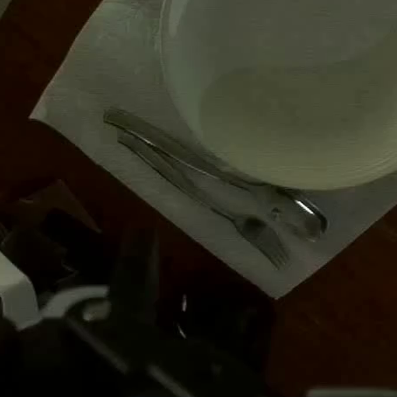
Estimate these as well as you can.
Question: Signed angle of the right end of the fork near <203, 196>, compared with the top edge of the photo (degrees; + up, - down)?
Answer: -36

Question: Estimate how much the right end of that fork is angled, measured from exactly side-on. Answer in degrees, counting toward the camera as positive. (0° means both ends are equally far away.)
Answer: -8

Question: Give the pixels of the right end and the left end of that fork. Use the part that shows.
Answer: <290, 258> and <117, 134>

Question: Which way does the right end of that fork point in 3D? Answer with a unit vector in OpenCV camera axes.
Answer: [0.81, 0.58, 0.12]

